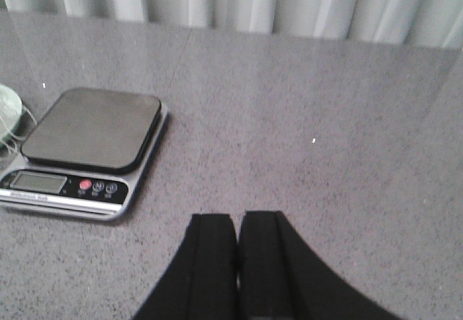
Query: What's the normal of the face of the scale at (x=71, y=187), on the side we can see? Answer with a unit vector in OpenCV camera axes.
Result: [0.05, -0.62, -0.79]
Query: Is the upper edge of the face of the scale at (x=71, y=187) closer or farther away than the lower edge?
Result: farther away
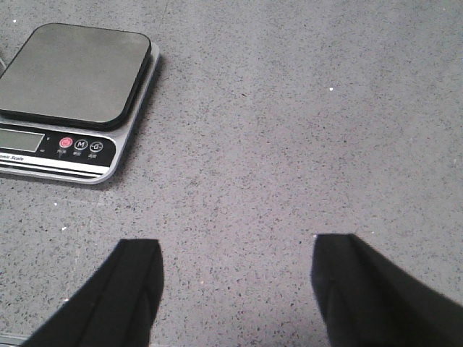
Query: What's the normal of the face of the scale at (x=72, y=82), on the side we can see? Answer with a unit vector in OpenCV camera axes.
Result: [0.05, -0.55, -0.84]
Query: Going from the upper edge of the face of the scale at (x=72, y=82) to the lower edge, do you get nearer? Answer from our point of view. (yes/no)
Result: yes
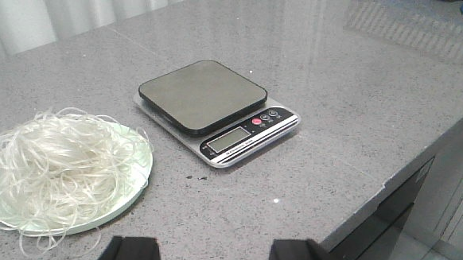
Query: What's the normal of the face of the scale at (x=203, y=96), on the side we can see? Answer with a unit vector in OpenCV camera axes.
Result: [0.01, -0.80, -0.60]
